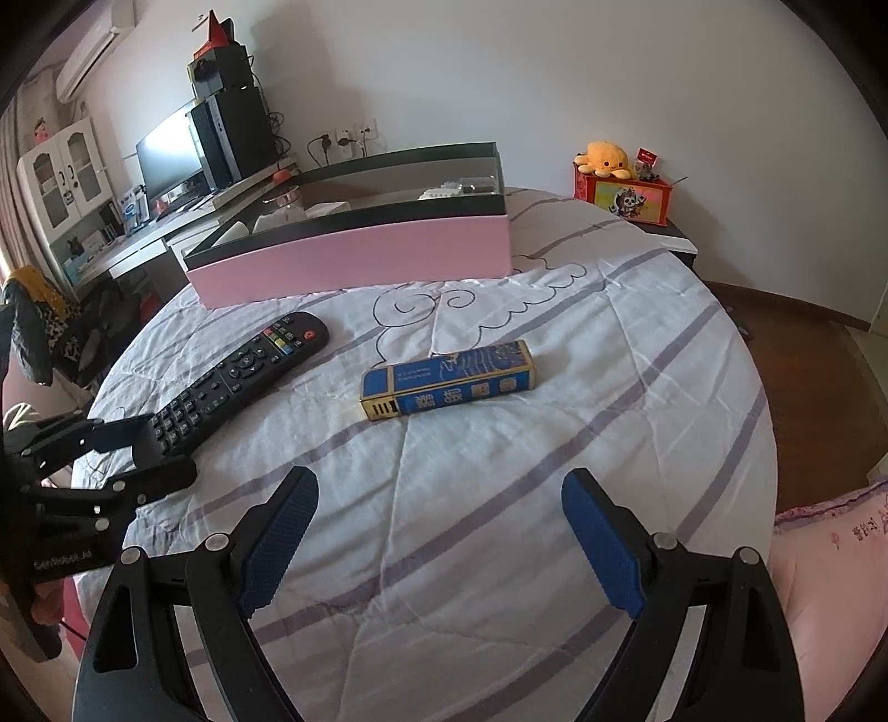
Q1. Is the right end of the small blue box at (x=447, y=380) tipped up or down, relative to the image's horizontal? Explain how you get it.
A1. Ends: right (x=533, y=360); left (x=360, y=399)
Result: Up.

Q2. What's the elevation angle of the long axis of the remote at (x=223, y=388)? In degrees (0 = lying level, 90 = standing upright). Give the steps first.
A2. Ends: right (x=319, y=317); left (x=136, y=466)
Axis, left to right (right, down, forward): x=0.65, y=-0.57, z=0.51
Up: x=-0.13, y=-0.71, z=-0.69
Result: 2°.

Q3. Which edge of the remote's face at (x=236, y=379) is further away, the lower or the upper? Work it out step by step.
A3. Normal (right, down, forward): x=-0.02, y=-0.69, z=-0.73
Result: Upper.

